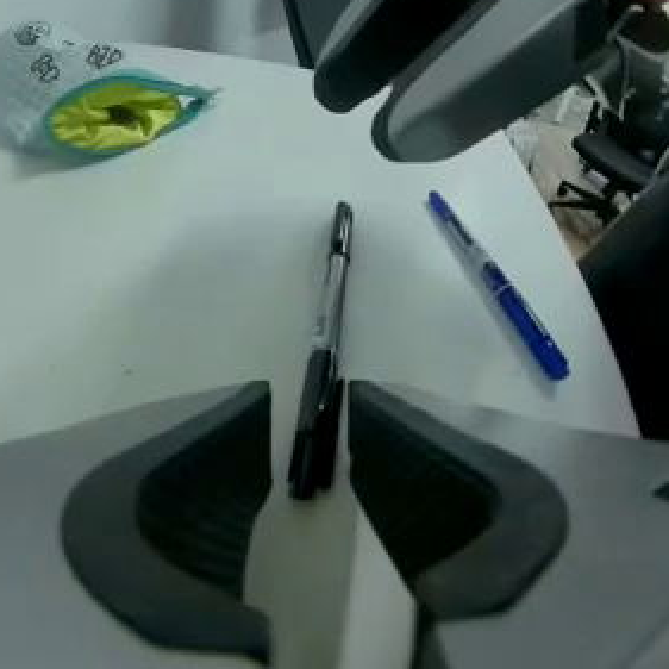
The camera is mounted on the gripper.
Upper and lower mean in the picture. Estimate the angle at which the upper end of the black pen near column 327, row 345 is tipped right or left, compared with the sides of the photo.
Right by 7 degrees
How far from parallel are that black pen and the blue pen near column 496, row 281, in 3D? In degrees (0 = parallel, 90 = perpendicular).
16 degrees
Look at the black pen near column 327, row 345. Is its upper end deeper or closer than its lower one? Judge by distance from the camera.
Deeper
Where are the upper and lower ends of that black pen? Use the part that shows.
column 344, row 203 and column 305, row 500
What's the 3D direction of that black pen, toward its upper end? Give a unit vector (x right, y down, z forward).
[0.09, -0.81, 0.58]
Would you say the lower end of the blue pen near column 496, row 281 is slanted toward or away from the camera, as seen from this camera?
Toward the camera
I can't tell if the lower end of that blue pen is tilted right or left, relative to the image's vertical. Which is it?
Right
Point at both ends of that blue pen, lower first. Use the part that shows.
column 563, row 378 and column 429, row 193
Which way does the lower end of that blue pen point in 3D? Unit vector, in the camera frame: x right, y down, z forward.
[0.19, 0.80, -0.57]
